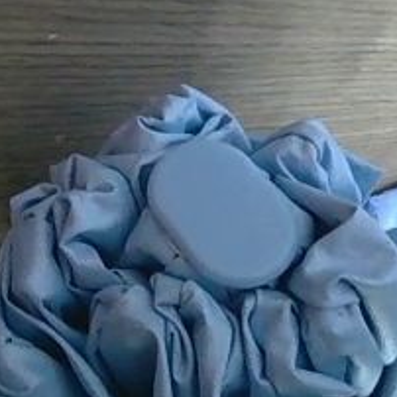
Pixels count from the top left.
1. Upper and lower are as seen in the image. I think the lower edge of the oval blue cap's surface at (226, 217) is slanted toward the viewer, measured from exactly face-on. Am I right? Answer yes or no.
yes
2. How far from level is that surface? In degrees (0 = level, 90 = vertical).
84 degrees
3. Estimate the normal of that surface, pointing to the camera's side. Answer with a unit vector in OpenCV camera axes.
(0.09, -0.46, -0.89)
